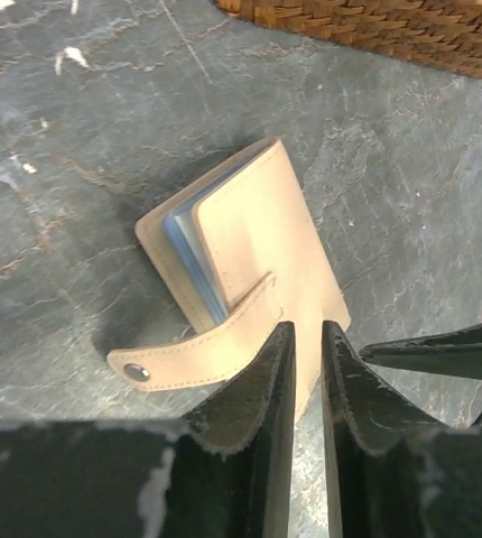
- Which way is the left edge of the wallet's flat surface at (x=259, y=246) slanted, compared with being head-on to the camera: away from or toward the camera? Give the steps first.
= Normal (right, down, forward): [0.77, 0.01, -0.64]
Result: toward
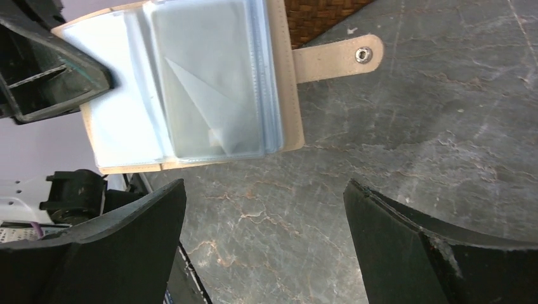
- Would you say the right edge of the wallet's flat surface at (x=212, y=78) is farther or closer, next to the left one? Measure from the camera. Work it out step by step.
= Normal (right, down, forward): [-0.09, 0.24, -0.97]
Result: closer
